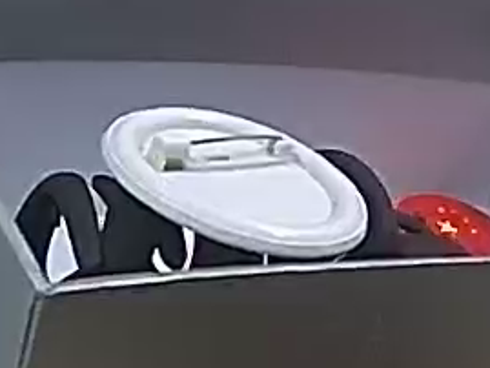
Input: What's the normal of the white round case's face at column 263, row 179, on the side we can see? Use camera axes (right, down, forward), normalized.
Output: x=0.33, y=-0.84, z=-0.42
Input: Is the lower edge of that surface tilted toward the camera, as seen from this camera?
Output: yes
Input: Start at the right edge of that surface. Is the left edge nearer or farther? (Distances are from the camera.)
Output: nearer
